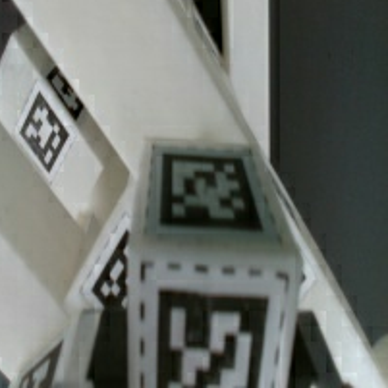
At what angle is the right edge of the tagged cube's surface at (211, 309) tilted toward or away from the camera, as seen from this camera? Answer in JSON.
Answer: {"direction": "away", "degrees": 7}
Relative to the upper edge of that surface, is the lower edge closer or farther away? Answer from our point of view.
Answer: Farther away.
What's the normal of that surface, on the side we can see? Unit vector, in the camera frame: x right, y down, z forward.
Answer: (0.05, 0.41, -0.91)
